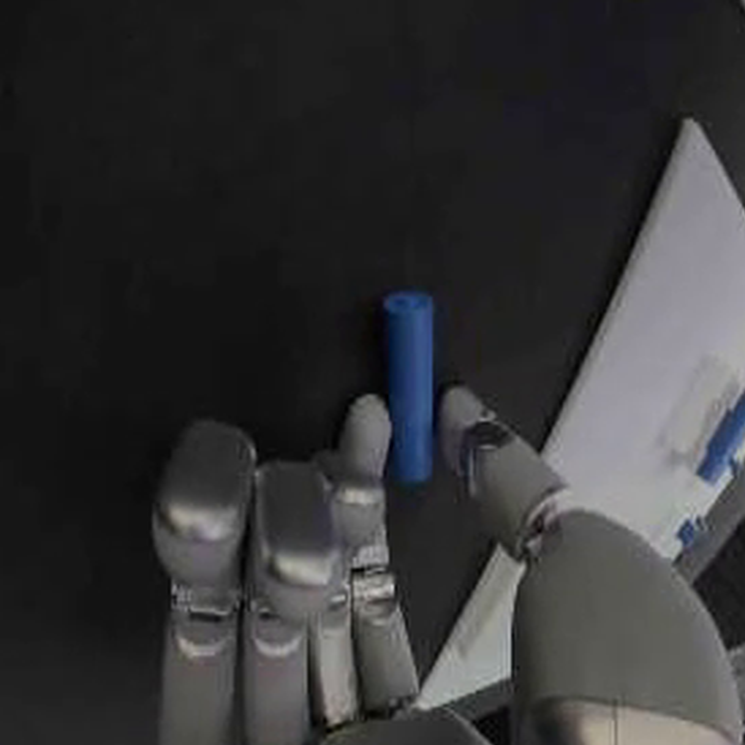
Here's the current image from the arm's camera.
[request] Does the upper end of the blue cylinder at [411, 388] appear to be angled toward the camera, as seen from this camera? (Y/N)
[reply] Y
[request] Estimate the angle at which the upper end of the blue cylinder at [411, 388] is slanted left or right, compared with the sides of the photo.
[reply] 2° left
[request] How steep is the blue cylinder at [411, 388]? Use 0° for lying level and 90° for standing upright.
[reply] 5°
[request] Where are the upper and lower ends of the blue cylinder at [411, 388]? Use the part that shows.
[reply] [407, 291] and [414, 482]
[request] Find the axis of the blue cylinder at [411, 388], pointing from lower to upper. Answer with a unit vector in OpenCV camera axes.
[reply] (-0.11, -0.81, -0.58)
